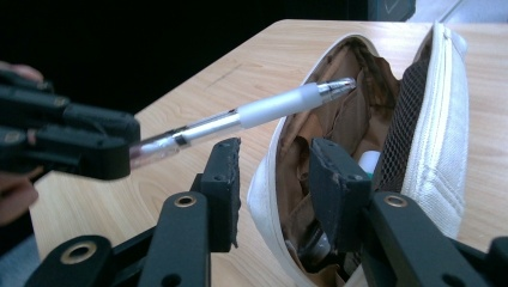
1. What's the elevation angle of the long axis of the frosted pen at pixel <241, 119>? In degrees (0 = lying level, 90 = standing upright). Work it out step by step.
Ends: left <126, 157>; right <355, 82>
Axis, right to left (right, down, forward): [-0.94, 0.29, 0.20]
Up: [-0.28, -0.71, -0.64]
Result: 4 deg
